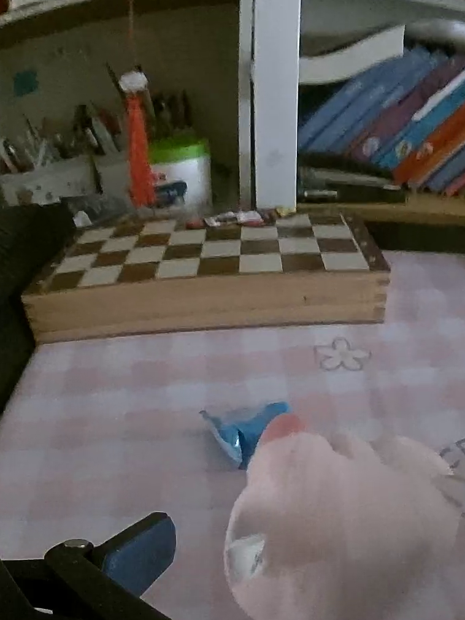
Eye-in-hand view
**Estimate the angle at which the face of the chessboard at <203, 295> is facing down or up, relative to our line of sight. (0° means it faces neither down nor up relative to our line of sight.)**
Down by 23°.

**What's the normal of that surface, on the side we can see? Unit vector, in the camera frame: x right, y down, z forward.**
[-0.03, 0.41, -0.91]

